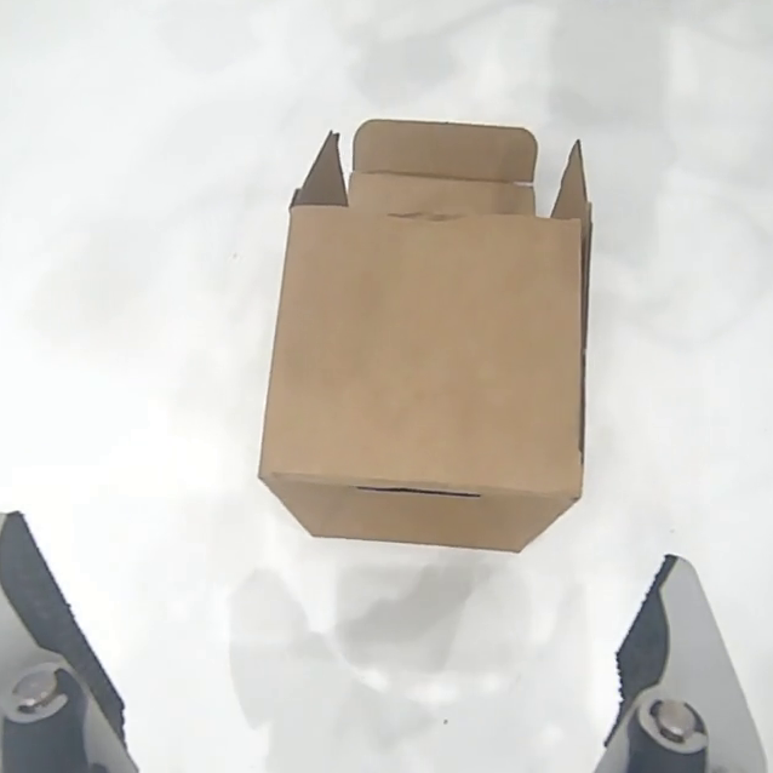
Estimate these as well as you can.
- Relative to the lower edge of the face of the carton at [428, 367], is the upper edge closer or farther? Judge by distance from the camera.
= farther
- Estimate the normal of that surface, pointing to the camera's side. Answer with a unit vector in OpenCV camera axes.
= (-0.02, -0.41, -0.91)
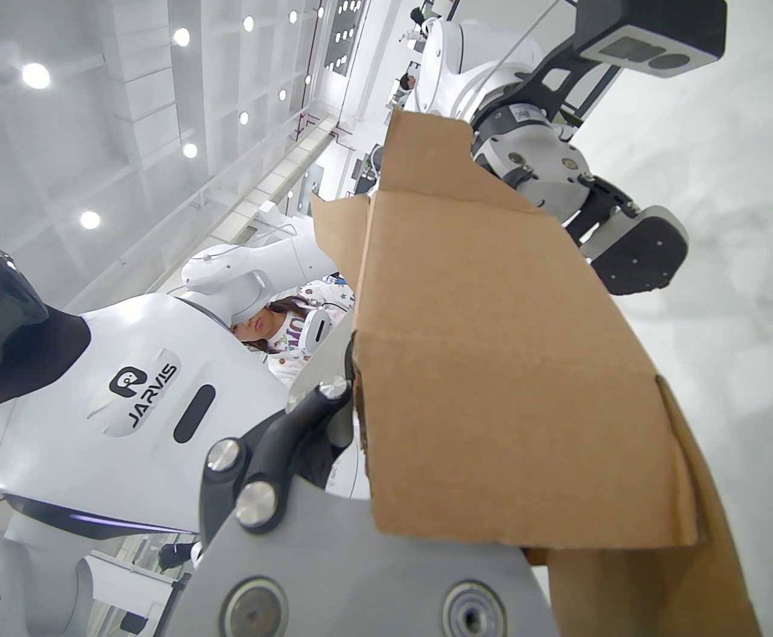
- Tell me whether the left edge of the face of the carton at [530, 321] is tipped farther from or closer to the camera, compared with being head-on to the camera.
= closer to the camera
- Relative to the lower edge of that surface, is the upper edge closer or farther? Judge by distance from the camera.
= farther
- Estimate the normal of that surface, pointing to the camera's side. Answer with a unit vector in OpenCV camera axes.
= (0.07, -0.63, -0.77)
